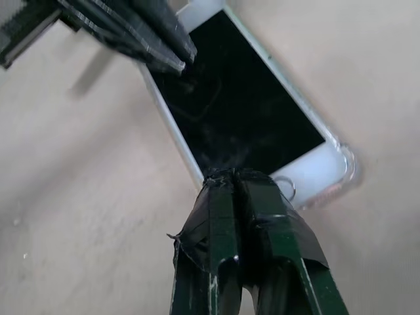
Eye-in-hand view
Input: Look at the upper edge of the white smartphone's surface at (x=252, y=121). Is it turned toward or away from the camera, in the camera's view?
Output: Away from the camera.
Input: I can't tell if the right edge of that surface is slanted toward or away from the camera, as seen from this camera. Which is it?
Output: Toward the camera.
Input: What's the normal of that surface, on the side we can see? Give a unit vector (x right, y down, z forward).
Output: (-0.31, -0.22, -0.92)
